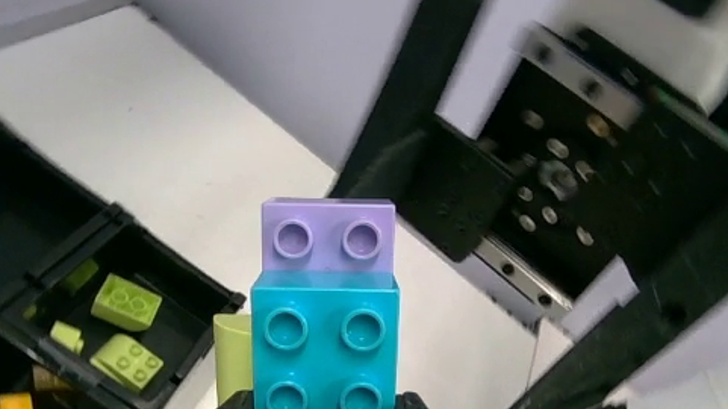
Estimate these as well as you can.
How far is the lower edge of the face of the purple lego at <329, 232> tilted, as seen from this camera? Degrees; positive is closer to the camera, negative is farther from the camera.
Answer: 0
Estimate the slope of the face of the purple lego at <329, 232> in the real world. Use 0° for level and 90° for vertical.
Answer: 52 degrees
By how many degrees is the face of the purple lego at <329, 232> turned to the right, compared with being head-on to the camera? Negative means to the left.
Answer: 1
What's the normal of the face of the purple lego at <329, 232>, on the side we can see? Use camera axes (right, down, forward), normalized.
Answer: x=0.07, y=-0.05, z=-1.00
